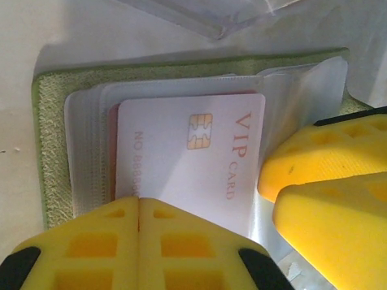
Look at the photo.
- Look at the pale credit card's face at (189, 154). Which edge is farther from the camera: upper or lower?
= The lower edge
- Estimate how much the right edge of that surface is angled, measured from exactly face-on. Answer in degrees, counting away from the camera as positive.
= 37
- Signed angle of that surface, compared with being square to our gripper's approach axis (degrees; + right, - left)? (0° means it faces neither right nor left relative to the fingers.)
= 26
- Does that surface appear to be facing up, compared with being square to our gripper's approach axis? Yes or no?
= Yes
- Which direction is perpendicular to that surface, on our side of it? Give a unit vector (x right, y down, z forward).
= (0.57, 0.34, -0.75)
